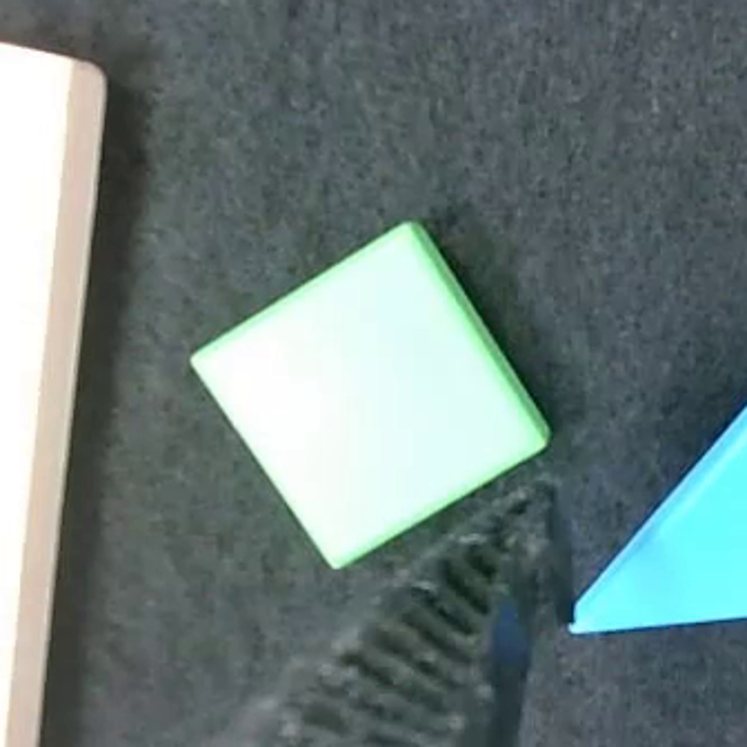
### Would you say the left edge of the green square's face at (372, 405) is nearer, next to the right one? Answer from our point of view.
No

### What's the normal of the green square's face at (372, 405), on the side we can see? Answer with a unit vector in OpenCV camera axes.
(-0.25, 0.15, -0.96)

